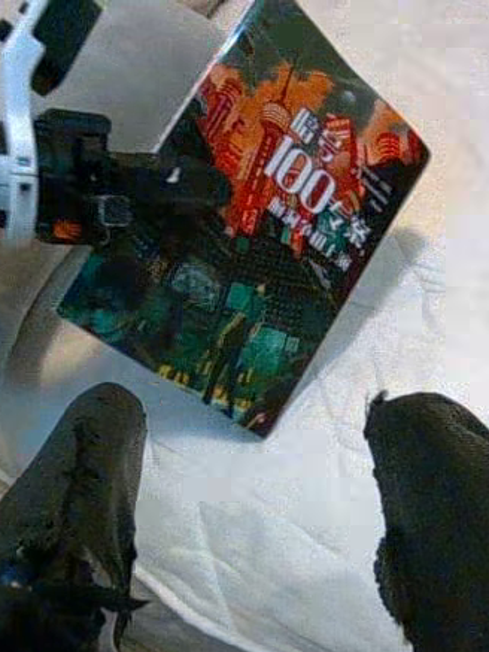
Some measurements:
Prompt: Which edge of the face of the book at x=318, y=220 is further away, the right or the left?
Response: Right.

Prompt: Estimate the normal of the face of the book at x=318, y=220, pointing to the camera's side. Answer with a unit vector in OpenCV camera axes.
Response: (0.44, 0.17, -0.88)

